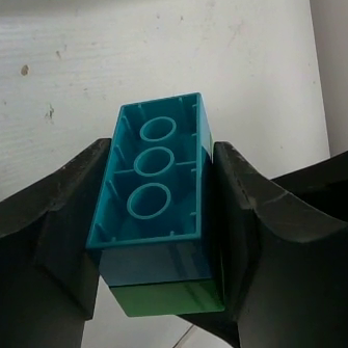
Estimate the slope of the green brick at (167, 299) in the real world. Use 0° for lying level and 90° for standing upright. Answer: 63°
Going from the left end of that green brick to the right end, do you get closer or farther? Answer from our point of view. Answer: closer
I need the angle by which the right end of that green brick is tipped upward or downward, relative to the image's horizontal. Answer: up by 4°
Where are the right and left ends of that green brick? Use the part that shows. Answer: (222, 295) and (111, 303)
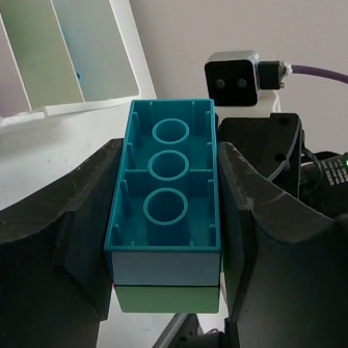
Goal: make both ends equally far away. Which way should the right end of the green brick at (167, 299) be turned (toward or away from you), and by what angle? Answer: turn it away from me by 5°
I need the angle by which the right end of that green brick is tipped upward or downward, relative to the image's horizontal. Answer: 0°
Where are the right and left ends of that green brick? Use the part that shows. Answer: (219, 299) and (114, 299)
